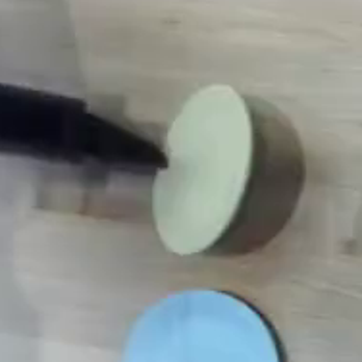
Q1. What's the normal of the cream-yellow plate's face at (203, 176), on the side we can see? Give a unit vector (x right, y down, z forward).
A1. (-0.75, -0.25, -0.61)

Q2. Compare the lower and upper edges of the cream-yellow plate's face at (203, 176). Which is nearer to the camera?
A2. the lower edge

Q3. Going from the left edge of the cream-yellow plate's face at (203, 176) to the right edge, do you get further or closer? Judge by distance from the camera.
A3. closer

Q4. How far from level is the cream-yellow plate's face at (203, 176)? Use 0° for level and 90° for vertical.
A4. 15 degrees

